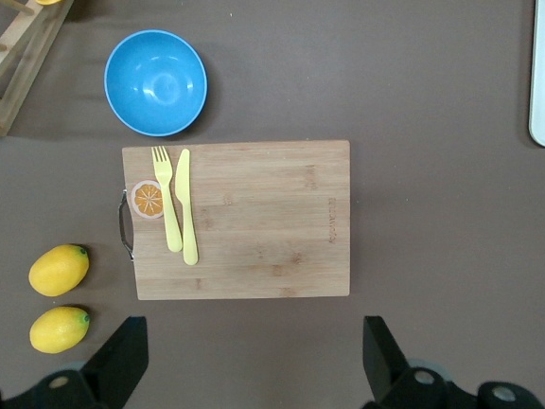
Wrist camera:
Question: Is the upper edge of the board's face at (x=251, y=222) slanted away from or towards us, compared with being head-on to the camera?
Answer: towards

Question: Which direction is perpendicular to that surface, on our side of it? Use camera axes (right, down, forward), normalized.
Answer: x=-0.03, y=0.22, z=-0.97

